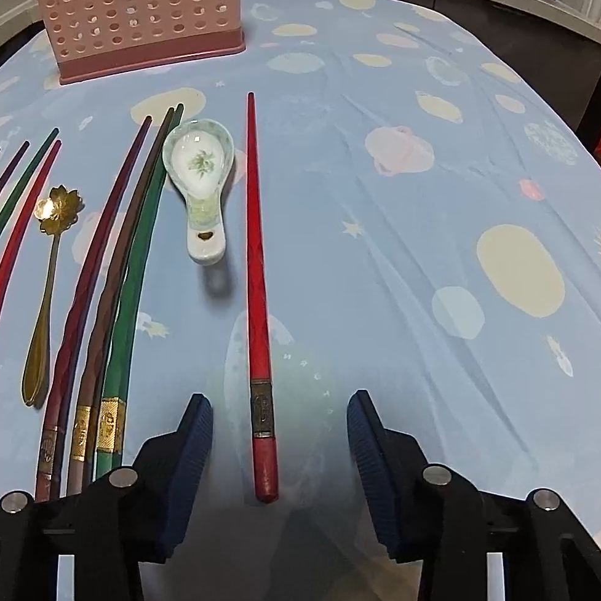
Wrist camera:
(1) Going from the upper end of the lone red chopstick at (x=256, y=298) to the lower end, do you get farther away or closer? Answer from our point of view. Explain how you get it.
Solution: Ends: lower (x=267, y=503); upper (x=251, y=93)
Axis, upper to lower (right, down, forward): (0.09, 0.85, -0.53)
Result: closer
